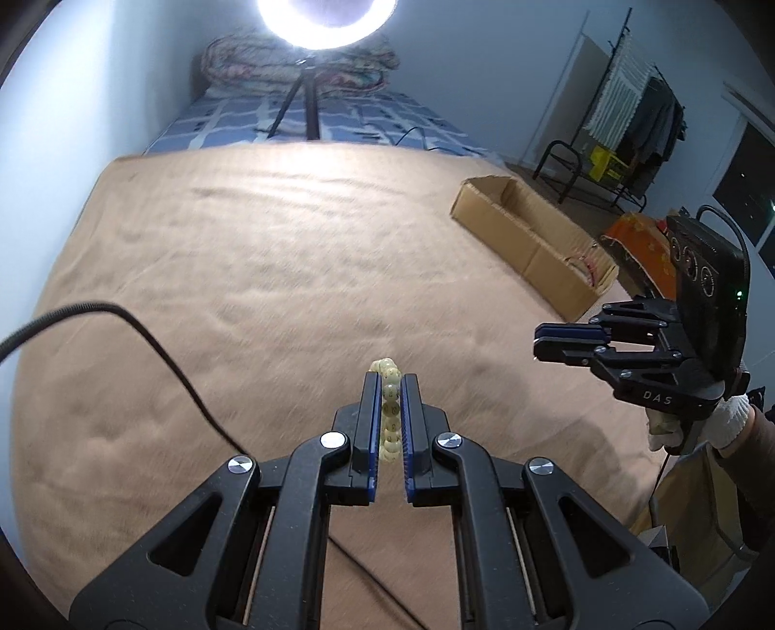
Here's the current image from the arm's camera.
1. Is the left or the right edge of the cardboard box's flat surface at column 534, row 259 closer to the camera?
The right edge
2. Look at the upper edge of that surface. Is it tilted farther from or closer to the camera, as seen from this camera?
Closer to the camera
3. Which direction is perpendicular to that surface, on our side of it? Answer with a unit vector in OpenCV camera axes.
(-0.77, 0.43, -0.47)
